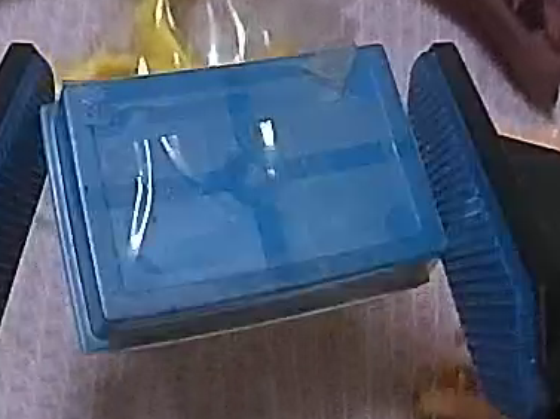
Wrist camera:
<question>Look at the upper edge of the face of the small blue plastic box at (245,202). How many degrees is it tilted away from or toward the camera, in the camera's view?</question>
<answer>Away from the camera by 19°</answer>
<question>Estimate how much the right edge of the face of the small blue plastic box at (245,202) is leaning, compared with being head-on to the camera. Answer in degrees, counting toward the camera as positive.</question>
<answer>-8</answer>
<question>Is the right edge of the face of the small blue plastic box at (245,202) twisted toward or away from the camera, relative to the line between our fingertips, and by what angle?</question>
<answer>Away from the camera by 6°</answer>
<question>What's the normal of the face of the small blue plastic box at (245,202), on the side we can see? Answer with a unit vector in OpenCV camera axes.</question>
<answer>[0.17, -0.31, -0.94]</answer>
